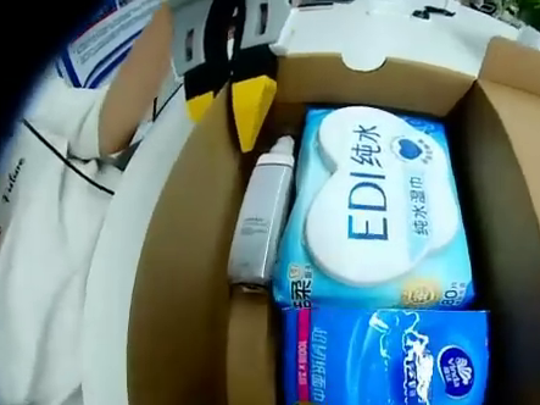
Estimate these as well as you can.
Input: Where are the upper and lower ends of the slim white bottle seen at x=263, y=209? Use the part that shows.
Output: x=287, y=135 and x=247, y=286
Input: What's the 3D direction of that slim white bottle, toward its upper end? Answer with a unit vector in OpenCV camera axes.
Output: (0.20, -0.82, 0.53)
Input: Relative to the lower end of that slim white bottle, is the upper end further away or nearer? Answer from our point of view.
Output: further away
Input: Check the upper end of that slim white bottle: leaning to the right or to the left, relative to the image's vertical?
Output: to the right
